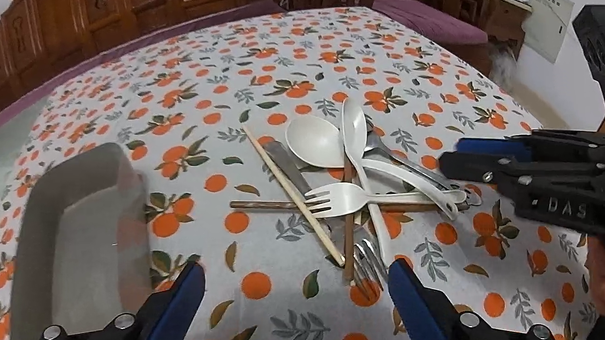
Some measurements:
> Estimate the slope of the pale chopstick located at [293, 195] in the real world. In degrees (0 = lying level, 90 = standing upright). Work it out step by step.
Ends: lower [344, 264]; upper [242, 125]
Axis, upper to lower (right, down, forward): [0.49, 0.58, -0.65]
Up: [-0.01, -0.68, -0.73]
Result: 4°
